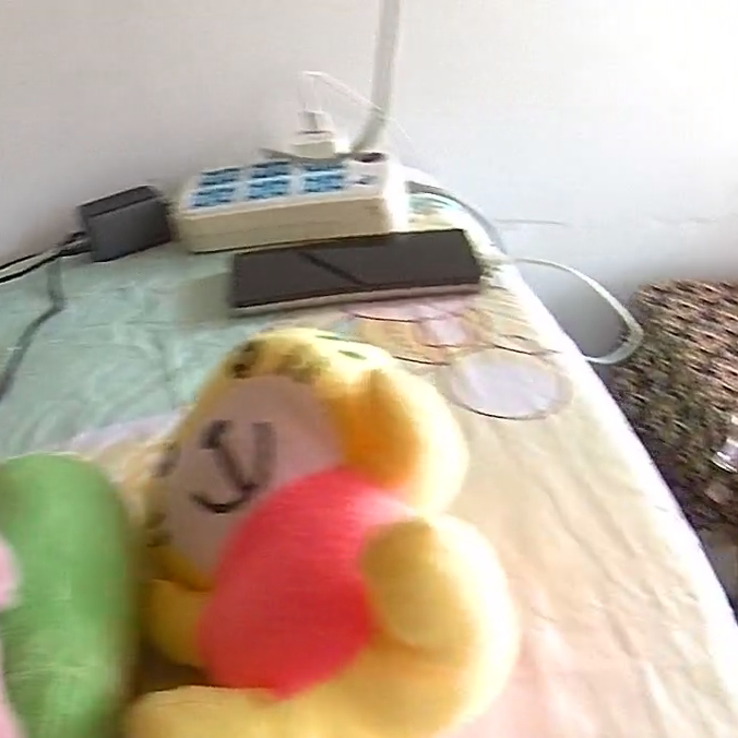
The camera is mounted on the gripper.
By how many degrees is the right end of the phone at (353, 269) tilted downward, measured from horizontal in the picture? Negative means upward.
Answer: -6
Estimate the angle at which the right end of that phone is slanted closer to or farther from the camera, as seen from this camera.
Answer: Closer by 2 degrees
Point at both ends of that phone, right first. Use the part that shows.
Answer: (480, 259) and (225, 286)
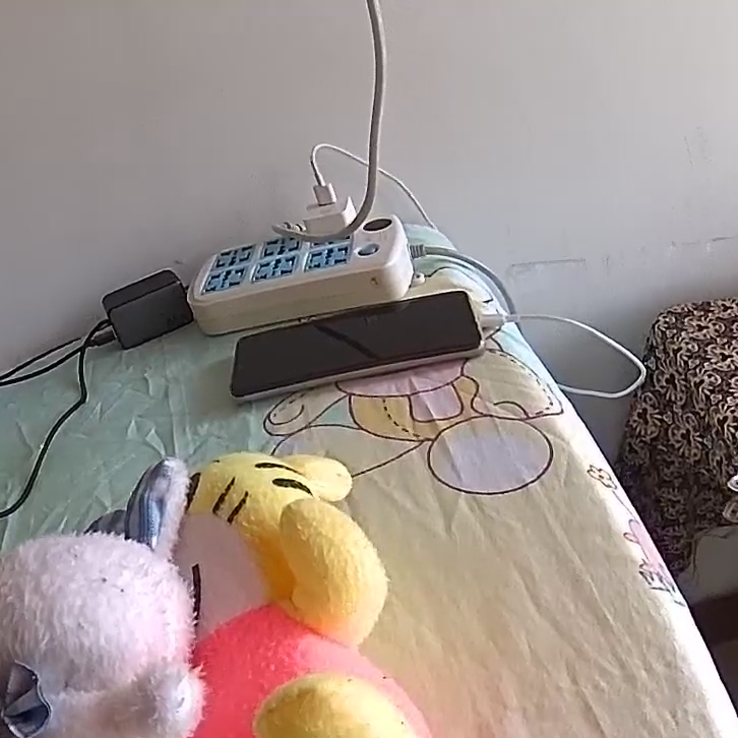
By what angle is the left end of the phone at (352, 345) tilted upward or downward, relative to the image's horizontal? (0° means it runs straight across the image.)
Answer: Down by 12 degrees
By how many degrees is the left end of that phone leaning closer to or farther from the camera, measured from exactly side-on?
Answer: Farther by 5 degrees
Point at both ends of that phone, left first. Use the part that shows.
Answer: (226, 375) and (478, 321)
